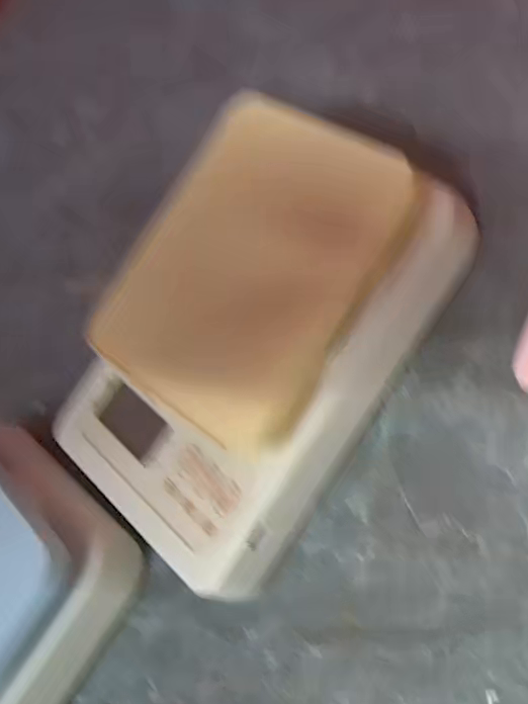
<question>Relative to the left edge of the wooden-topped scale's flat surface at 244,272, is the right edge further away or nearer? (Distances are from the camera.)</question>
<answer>nearer</answer>
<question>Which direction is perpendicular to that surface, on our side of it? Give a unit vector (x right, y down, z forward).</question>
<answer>[-0.73, -0.36, -0.58]</answer>
